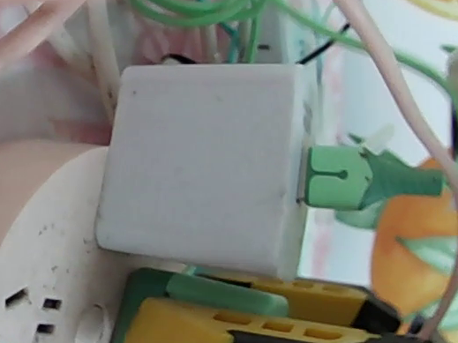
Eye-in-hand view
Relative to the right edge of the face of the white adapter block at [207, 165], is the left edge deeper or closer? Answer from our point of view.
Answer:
Deeper.
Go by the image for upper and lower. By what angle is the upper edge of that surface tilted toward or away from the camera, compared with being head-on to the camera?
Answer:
11° away.
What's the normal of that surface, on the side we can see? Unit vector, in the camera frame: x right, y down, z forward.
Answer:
(-0.15, -0.18, -0.97)
